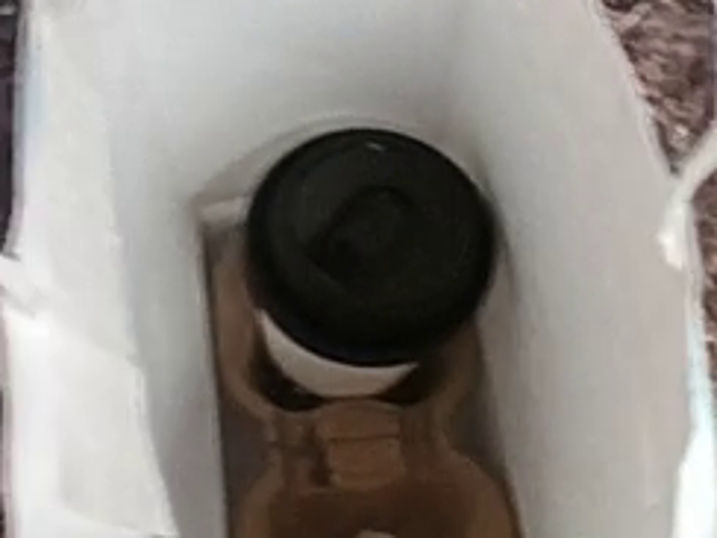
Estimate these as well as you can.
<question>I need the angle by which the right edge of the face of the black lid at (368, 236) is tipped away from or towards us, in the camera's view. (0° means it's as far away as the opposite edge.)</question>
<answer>2 degrees away from us</answer>
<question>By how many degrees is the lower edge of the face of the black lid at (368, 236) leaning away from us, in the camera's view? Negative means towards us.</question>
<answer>-15</answer>
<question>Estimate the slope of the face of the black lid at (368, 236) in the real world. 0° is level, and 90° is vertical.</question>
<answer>14 degrees</answer>
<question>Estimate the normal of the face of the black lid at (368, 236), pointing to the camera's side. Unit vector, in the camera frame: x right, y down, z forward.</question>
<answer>x=0.02, y=-0.24, z=-0.97</answer>
